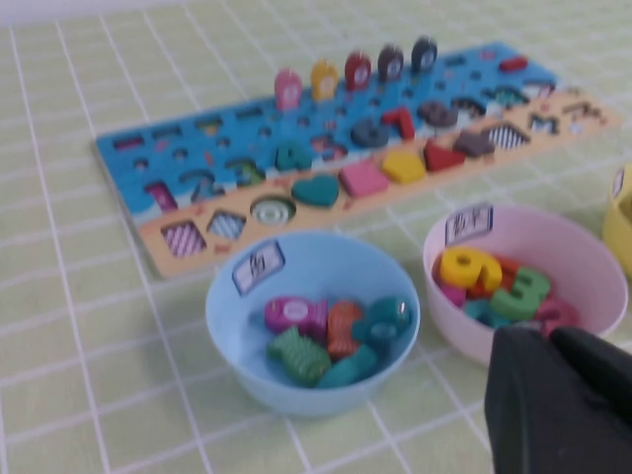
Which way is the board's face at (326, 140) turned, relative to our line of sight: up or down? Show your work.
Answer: Normal (right, down, forward): x=0.05, y=-0.72, z=-0.69
Result: Up
